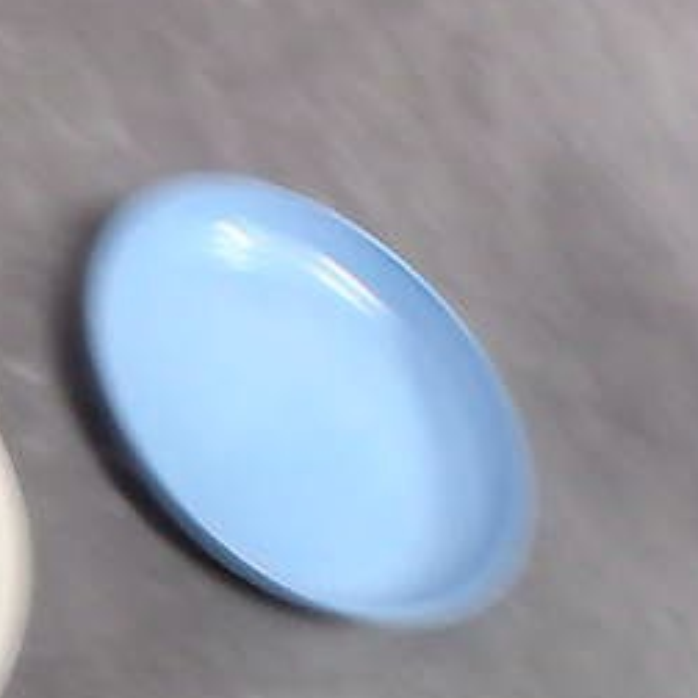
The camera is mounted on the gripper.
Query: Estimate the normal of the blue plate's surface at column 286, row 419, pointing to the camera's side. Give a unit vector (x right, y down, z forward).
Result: (0.61, -0.55, -0.57)
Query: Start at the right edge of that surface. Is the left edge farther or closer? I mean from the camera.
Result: Closer
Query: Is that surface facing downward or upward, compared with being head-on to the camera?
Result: Up
